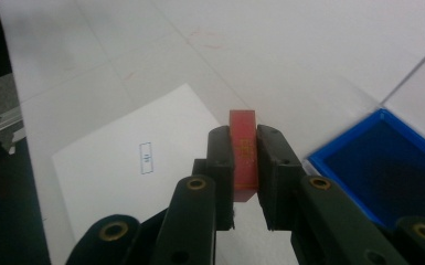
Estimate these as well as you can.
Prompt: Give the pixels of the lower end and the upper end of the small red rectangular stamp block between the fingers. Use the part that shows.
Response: x=248, y=201 and x=241, y=110

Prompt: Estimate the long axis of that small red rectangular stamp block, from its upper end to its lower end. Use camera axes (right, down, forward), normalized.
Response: [0.00, 0.88, -0.48]

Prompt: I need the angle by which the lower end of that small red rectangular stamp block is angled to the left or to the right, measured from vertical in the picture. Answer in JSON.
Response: {"direction": "right", "degrees": 4}

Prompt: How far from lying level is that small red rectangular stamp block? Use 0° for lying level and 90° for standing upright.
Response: 3°

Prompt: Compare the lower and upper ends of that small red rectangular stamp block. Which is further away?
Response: upper

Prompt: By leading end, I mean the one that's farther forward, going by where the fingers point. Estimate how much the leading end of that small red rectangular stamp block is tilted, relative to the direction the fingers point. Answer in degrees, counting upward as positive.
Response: 44

